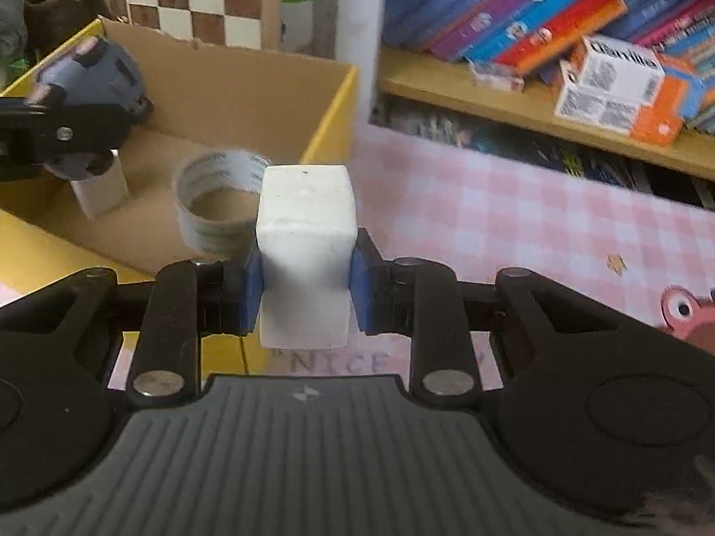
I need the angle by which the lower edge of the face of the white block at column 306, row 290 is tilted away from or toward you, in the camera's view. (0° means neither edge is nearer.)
39° away
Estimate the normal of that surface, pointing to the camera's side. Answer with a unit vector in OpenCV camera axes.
x=0.06, y=0.59, z=-0.81
